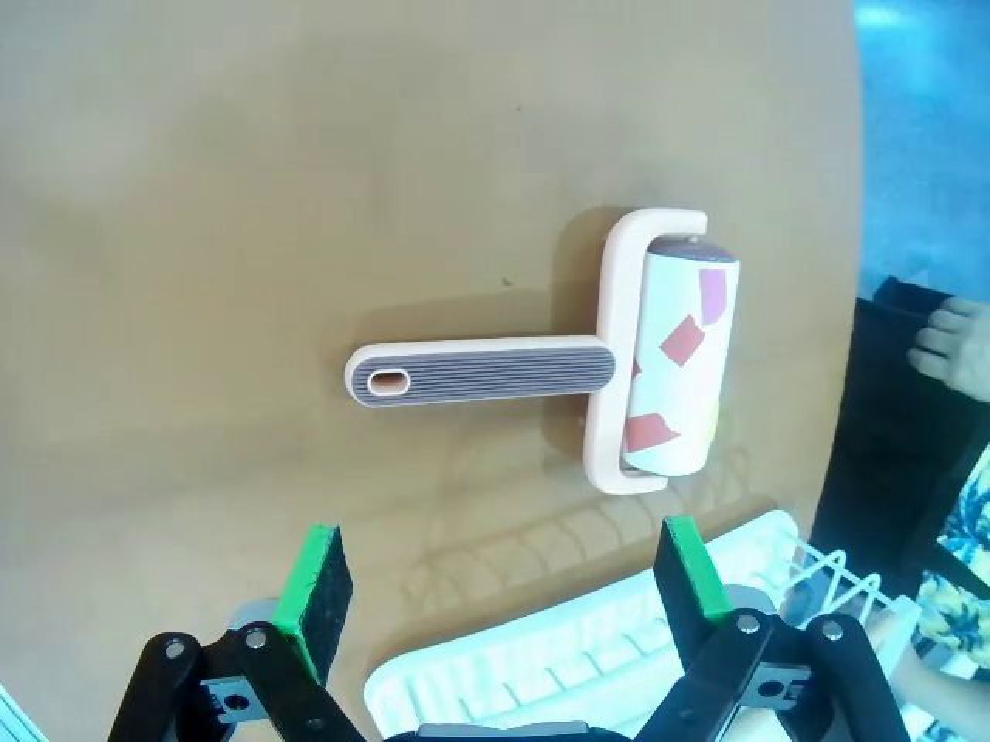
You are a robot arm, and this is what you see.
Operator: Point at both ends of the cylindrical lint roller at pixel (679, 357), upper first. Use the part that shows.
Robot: (693, 239) and (660, 474)
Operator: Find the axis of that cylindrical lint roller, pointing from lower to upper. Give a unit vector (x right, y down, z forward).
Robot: (0.04, -0.95, -0.31)
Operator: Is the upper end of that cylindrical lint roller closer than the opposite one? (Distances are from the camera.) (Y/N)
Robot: Y
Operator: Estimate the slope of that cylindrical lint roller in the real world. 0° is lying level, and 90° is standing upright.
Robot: 0°
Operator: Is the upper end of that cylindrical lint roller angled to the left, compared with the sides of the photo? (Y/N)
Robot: N
